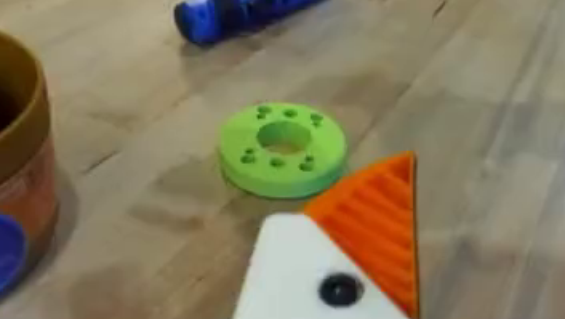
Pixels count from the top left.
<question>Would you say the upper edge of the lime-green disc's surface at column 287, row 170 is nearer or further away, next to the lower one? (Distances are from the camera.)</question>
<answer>Further away</answer>
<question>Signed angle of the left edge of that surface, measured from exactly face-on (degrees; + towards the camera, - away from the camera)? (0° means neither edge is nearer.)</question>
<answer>3</answer>
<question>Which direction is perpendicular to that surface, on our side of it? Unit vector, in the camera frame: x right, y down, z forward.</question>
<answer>[0.04, -0.75, -0.66]</answer>
